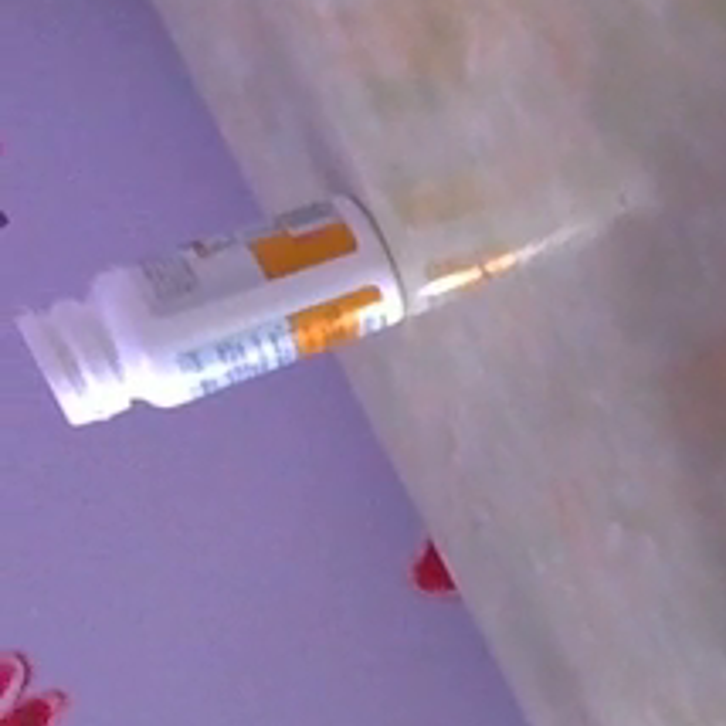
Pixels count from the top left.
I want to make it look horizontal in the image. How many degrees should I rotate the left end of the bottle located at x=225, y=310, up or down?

Turn it 20 degrees up

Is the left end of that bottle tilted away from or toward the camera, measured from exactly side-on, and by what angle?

4 degrees toward

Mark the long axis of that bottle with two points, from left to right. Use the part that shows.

x=44, y=376 and x=385, y=251

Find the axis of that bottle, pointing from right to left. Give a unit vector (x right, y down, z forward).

x=-0.90, y=0.41, z=-0.13

